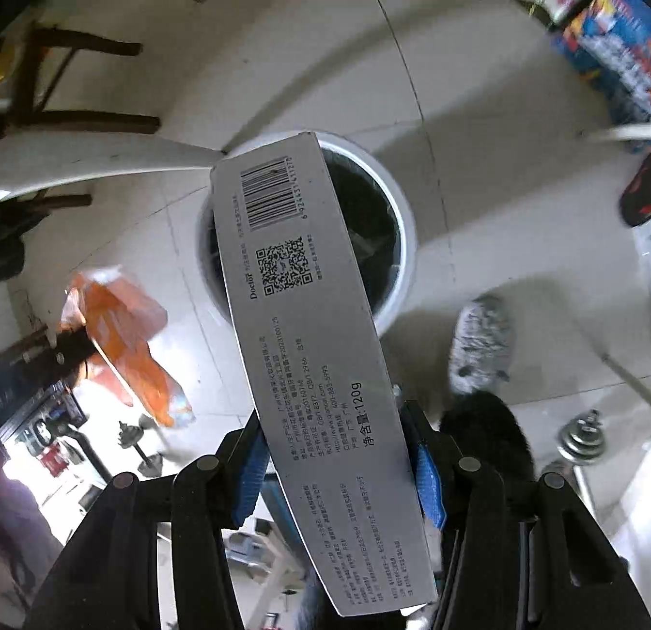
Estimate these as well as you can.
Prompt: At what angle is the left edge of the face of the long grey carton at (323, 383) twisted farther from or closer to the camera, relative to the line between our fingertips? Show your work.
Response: Normal (right, down, forward): (-0.06, -0.12, -0.99)
Line between the fingertips: (1.00, 0.00, -0.04)
Result: Farther from the camera by 1°.

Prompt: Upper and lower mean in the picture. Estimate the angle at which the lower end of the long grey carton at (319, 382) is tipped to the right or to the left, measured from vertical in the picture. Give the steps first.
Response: Ends: lower (395, 613); upper (258, 142)
Result: To the right by 16°.

